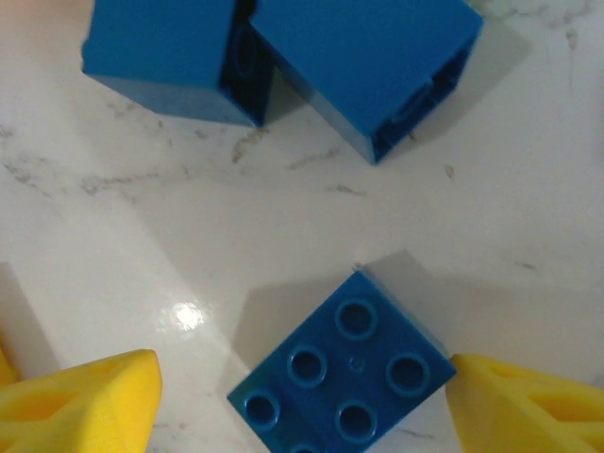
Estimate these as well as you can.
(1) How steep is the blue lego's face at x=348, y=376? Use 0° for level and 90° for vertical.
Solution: 1°
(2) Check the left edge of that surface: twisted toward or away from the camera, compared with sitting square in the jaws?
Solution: Away
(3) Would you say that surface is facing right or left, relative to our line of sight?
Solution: Left
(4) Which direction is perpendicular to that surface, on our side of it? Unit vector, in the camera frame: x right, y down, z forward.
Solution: (-0.25, -0.04, -0.97)
